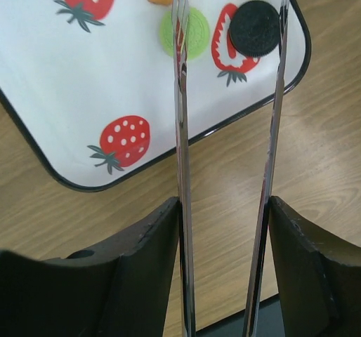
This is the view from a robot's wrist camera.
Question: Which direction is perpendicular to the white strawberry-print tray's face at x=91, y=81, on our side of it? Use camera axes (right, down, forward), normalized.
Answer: x=-0.11, y=0.16, z=-0.98

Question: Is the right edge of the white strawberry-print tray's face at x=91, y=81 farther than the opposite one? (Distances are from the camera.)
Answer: no

